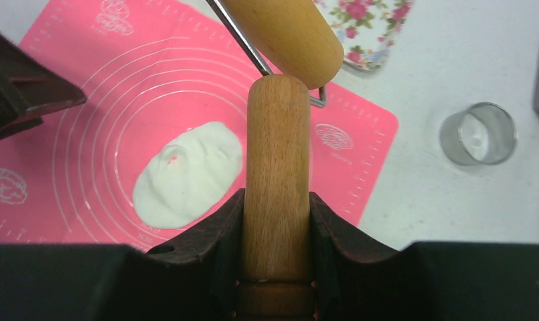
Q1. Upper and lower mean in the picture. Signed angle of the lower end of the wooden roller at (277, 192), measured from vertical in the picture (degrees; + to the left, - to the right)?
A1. 1

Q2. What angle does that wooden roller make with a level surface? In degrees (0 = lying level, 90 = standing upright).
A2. 15 degrees

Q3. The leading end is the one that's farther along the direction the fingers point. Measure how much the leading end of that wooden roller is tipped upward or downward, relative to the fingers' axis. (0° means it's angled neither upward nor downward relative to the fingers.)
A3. 19 degrees up

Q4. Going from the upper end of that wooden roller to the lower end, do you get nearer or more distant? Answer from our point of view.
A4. Nearer

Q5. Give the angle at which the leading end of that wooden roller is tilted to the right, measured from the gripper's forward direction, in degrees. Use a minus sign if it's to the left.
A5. 1

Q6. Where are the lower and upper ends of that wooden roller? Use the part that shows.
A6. (274, 319) and (279, 75)

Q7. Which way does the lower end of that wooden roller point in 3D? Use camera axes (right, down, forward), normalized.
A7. [-0.03, 0.93, -0.36]

